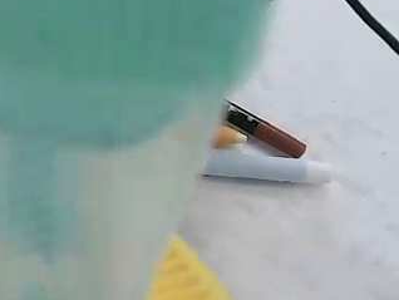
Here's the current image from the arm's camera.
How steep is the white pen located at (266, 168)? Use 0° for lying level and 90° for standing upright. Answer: 1°
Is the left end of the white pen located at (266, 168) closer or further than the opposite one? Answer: closer
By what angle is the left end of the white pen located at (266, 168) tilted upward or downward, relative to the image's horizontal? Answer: 6° upward
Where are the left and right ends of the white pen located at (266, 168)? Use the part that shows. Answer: (205, 162) and (331, 174)
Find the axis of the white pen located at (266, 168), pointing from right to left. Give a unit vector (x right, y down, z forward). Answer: [-0.98, -0.08, -0.19]
